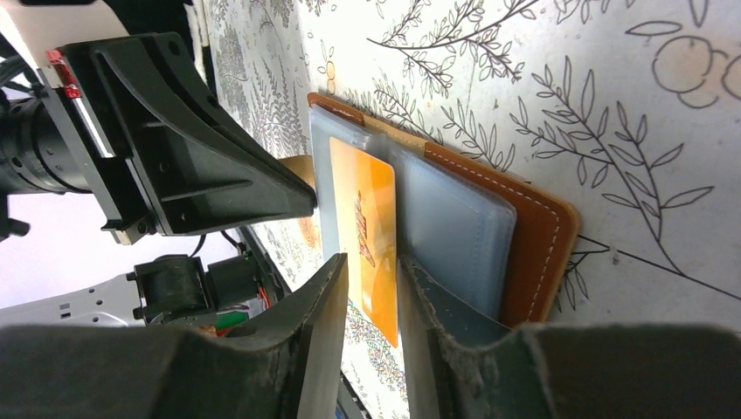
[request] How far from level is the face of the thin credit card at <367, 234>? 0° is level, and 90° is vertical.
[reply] 0°
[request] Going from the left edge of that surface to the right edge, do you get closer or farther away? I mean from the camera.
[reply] Closer
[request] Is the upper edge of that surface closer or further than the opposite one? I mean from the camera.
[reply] Closer
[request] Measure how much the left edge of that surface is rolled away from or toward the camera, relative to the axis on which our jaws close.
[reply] 59° away from the camera
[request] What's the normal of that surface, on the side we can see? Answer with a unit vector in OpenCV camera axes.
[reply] x=-0.87, y=0.24, z=-0.44
